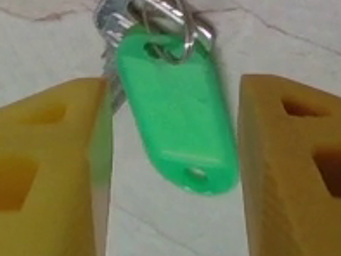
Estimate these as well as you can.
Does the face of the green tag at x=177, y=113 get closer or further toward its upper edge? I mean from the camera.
closer
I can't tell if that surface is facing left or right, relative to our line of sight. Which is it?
left
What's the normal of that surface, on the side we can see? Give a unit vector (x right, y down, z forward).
[-0.31, 0.74, -0.59]
